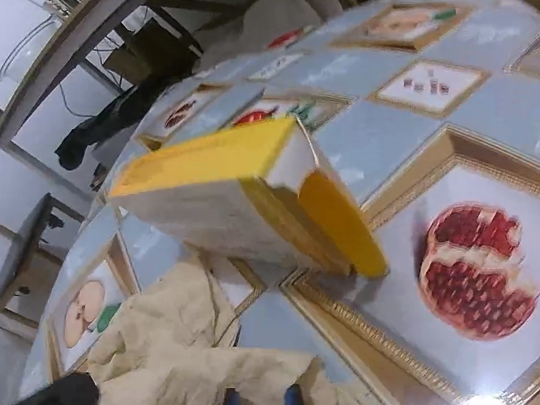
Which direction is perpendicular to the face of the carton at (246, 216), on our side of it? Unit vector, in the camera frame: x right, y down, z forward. (-0.37, 0.82, -0.43)
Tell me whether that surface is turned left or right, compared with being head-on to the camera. Left
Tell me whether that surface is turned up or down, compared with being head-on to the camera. Down
